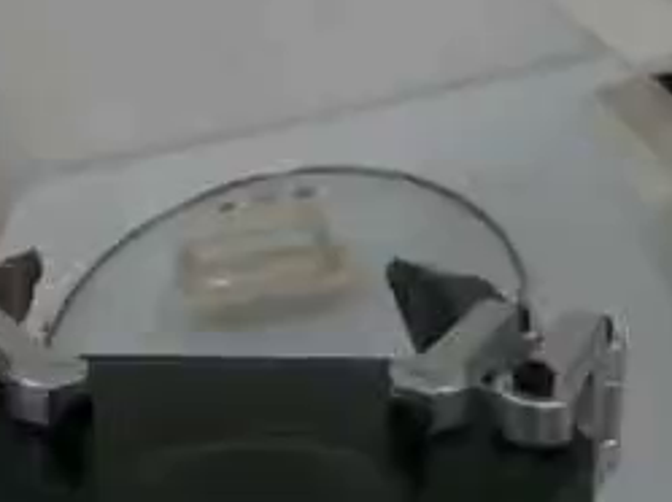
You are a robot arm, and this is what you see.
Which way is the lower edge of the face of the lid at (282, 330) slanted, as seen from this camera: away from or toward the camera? Toward the camera
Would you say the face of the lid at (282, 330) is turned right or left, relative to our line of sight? Left
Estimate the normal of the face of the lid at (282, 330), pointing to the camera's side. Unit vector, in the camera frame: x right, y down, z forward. [-0.20, -0.78, -0.60]
